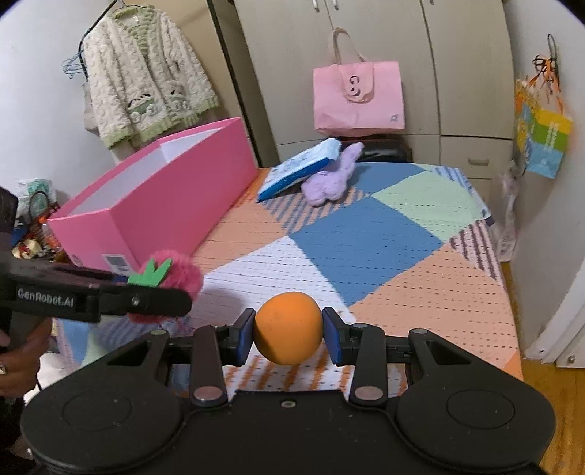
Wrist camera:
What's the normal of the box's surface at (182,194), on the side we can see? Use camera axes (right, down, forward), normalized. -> x=0.94, y=0.01, z=-0.35
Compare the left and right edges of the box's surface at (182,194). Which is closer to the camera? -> Left.
